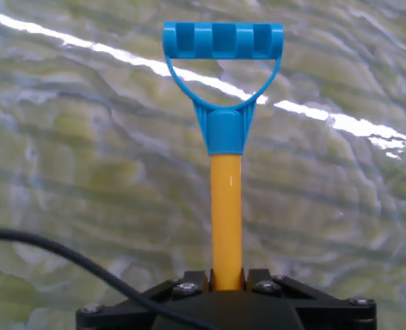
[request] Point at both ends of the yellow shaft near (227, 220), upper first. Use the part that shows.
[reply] (227, 154) and (226, 290)
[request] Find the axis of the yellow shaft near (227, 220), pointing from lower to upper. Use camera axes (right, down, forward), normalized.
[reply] (0.01, -1.00, 0.09)
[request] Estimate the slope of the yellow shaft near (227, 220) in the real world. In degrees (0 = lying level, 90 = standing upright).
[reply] 13°
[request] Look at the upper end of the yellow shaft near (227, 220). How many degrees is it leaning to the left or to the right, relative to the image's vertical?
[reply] 0°
